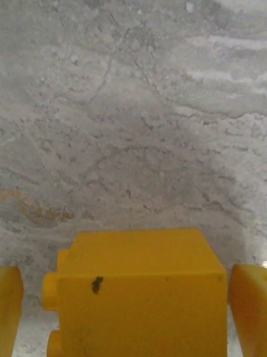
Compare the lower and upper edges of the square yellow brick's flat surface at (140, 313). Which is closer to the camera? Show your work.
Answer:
Normal (right, down, forward): x=0.01, y=0.15, z=-0.99
Result: Upper
